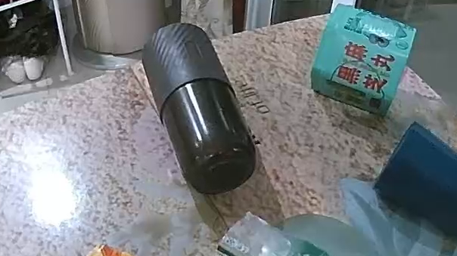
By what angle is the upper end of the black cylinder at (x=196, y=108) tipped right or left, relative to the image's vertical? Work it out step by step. Ends: upper (x=168, y=25); lower (x=225, y=191)
Result: Left by 19 degrees
